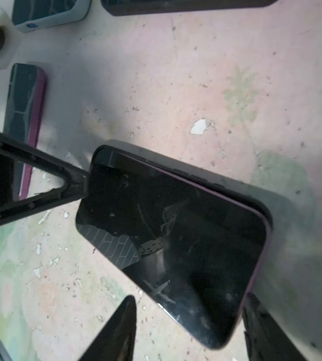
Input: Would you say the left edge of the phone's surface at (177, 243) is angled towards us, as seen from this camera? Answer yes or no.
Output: no
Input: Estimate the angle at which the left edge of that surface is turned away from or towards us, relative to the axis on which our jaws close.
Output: 30° away
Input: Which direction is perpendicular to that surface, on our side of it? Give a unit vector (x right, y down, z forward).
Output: x=-0.59, y=-0.06, z=-0.80
